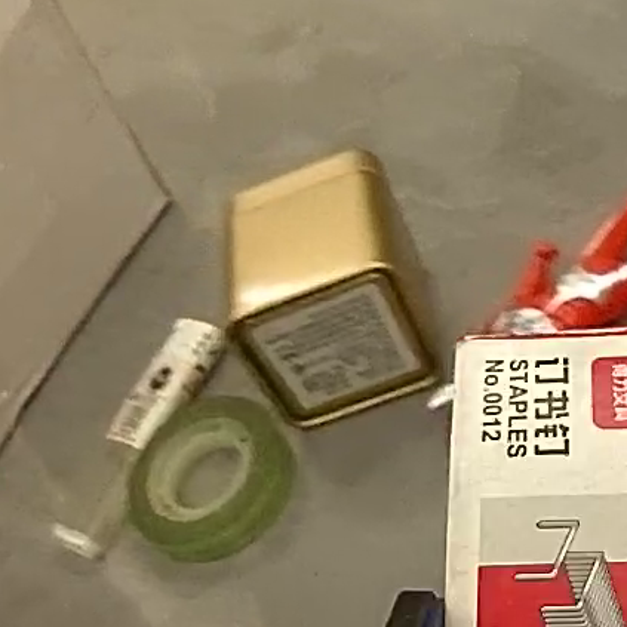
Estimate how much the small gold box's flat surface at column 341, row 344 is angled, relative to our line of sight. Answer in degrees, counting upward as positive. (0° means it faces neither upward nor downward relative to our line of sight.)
-44
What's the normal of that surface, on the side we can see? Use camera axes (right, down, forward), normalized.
x=0.08, y=0.67, z=-0.74
